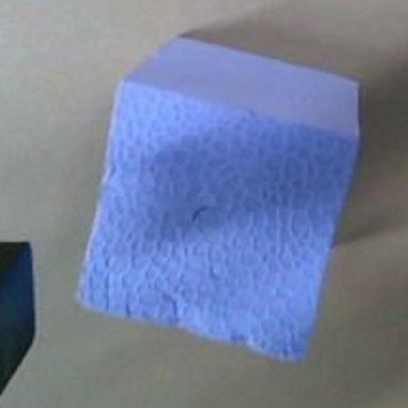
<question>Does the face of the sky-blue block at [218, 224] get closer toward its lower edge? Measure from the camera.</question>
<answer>nope</answer>
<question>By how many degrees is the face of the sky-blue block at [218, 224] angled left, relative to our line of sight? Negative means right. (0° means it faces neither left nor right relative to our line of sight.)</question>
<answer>10</answer>
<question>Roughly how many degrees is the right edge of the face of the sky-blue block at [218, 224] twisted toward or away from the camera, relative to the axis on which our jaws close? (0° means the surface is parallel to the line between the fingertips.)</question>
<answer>3° toward the camera</answer>
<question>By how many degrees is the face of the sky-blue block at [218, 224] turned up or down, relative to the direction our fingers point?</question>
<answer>3° down</answer>
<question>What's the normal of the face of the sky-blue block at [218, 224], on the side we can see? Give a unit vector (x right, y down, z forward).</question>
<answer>[-0.17, 0.39, -0.90]</answer>
